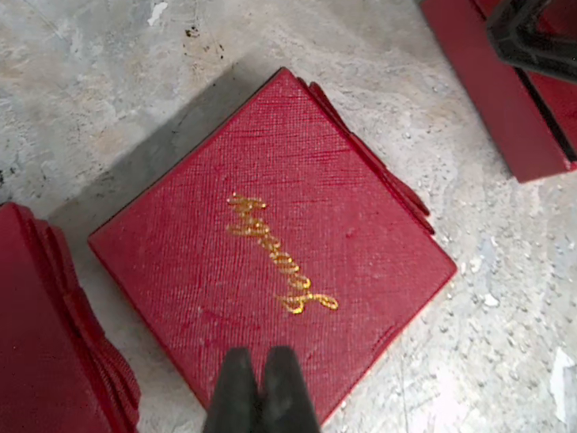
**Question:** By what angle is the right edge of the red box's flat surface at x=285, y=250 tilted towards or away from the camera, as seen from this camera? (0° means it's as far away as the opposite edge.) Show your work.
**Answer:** Normal (right, down, forward): [0.14, -0.07, -0.99]
Result: Away by 8 degrees.

